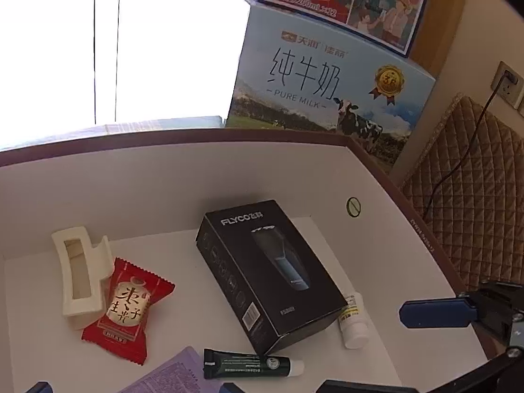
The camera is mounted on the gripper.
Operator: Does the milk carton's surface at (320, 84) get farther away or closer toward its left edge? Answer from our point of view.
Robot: Closer.
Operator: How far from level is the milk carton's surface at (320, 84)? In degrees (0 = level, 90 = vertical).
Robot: 89 deg.
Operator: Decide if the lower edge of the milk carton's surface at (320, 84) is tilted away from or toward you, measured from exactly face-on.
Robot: Away.
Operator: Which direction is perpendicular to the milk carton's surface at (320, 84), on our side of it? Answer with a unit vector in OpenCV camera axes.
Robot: [0.10, 0.62, -0.78]
